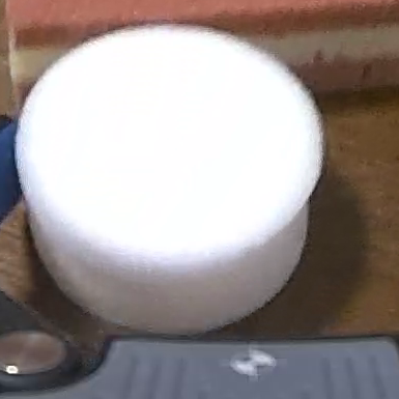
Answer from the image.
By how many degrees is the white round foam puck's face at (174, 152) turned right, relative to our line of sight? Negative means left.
3

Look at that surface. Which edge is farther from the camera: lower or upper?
Upper.

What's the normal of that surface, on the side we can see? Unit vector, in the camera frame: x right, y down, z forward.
x=0.06, y=-0.50, z=-0.87

